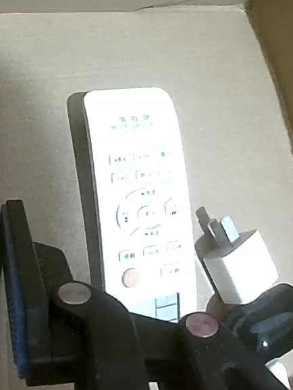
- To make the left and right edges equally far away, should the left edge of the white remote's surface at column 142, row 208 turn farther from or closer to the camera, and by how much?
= turn it farther from the camera by 22°
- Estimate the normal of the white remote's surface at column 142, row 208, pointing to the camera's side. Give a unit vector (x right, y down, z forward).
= x=0.39, y=-0.09, z=-0.92
